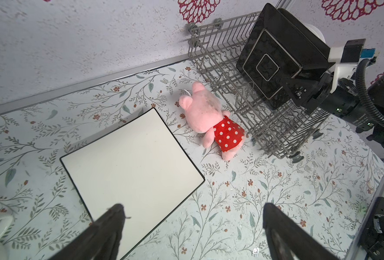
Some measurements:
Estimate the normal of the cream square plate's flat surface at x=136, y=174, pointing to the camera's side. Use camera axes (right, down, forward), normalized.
[0.22, -0.41, -0.89]
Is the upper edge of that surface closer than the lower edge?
no
